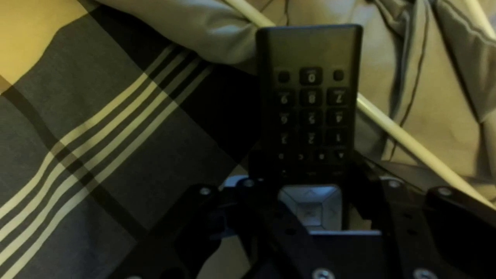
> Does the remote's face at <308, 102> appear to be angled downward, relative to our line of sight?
yes
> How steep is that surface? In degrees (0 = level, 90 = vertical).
29 degrees
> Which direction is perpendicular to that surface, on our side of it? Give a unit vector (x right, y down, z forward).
x=-0.06, y=0.28, z=-0.96
